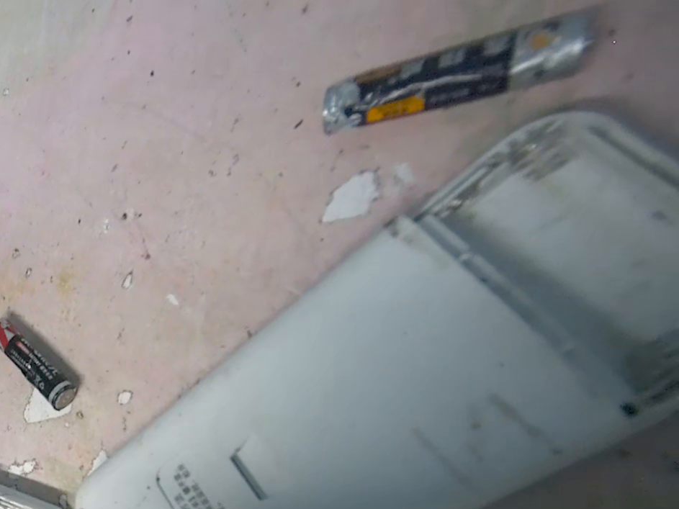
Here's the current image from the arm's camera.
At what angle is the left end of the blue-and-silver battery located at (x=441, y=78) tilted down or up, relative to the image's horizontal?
down by 15°

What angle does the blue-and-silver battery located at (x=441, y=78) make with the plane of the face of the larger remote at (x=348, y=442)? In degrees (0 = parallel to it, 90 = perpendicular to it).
3°

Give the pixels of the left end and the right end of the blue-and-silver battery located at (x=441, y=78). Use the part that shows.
(x=322, y=110) and (x=595, y=37)

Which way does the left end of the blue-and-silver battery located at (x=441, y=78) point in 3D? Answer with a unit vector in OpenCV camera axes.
x=-0.99, y=0.02, z=0.10

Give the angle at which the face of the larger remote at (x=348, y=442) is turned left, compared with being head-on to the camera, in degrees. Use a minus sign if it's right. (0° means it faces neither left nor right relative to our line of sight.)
6

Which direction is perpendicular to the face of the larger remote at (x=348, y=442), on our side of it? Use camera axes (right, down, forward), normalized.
x=-0.15, y=-0.31, z=-0.94

